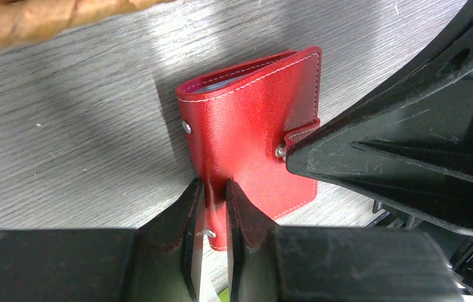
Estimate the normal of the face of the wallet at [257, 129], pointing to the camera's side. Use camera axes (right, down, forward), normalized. (0.54, 0.43, -0.72)
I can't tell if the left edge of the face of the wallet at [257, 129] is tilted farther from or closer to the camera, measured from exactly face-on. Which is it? Closer to the camera.
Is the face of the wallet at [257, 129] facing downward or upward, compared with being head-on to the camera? Downward.
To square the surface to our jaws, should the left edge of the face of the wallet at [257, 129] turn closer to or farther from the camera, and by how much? Turn it farther from the camera by 29°.
